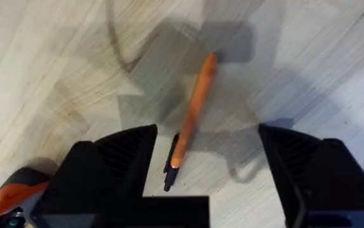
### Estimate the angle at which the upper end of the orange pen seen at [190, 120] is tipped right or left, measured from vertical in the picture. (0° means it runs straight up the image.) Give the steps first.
Ends: upper [214, 53]; lower [164, 190]
Result: Right by 20 degrees.

